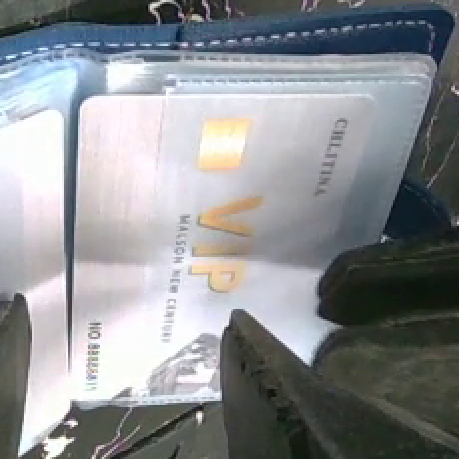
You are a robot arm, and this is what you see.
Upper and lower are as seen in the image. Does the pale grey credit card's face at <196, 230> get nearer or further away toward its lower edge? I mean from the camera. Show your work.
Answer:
Normal (right, down, forward): x=0.21, y=0.63, z=-0.74
Result: Further away
